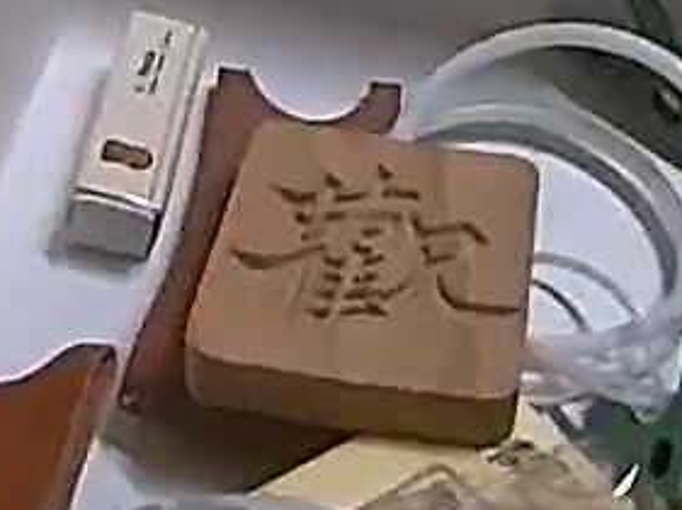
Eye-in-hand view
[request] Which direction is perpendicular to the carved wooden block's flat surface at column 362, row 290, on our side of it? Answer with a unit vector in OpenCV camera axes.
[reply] x=0.06, y=-0.71, z=-0.70
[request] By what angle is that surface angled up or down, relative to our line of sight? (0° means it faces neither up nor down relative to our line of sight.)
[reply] 44° up
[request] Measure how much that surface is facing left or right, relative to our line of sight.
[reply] 5° right
